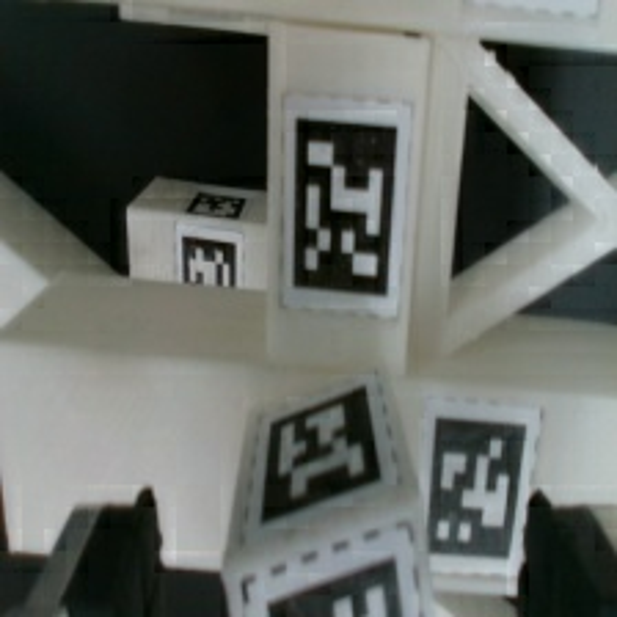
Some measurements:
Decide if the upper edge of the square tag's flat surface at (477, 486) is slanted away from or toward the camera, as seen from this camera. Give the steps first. Normal (right, down, forward): [-0.03, 0.31, -0.95]
Result: Toward
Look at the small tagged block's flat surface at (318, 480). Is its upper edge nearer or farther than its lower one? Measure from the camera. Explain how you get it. Normal (right, down, forward): [-0.23, -0.92, -0.31]
Result: Farther
